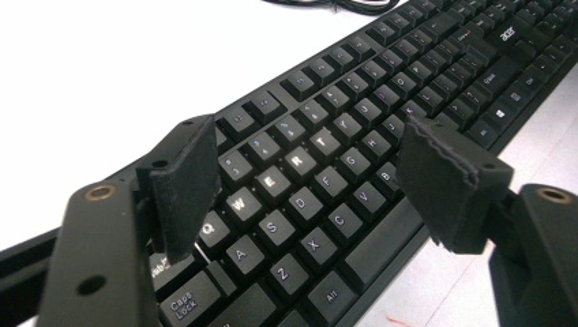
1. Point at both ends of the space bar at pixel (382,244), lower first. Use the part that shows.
(348,282) and (415,206)
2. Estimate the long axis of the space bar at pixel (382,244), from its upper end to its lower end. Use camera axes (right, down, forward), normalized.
[-0.72, 0.56, -0.41]
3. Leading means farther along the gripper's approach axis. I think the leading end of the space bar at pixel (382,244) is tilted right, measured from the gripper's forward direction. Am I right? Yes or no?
Yes.
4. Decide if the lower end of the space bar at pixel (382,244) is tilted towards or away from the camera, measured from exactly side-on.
Towards.
